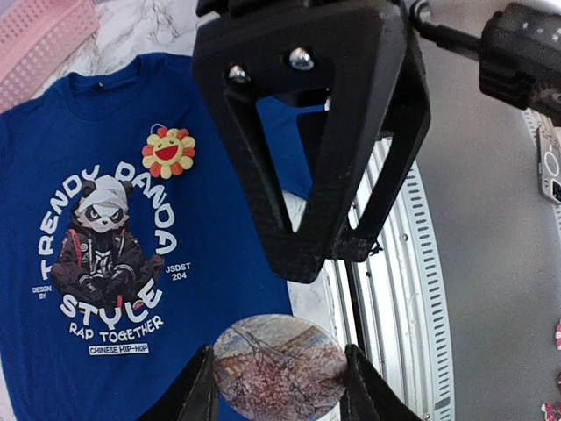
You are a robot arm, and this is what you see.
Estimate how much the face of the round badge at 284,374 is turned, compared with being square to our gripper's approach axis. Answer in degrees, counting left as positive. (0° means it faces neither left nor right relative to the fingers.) 7
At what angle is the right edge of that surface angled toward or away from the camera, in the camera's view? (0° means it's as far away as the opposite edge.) 6 degrees toward
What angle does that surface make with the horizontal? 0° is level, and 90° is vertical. 16 degrees
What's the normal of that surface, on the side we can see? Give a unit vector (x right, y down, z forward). x=-0.10, y=-0.04, z=-0.99
